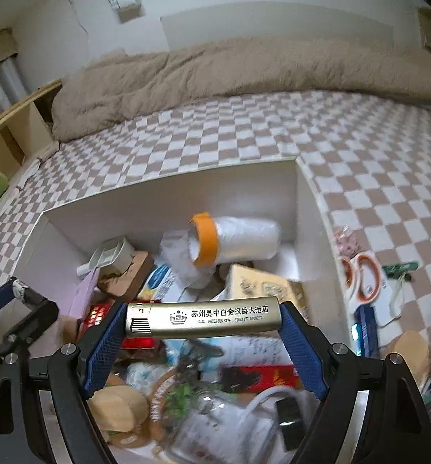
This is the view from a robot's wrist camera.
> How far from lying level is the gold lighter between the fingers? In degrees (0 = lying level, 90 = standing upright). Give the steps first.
Ends: right column 281, row 310; left column 125, row 324
Axis, left to right (right, down, forward): [0.99, -0.07, 0.11]
Up: [-0.19, -0.61, -0.77]
Result: 13 deg
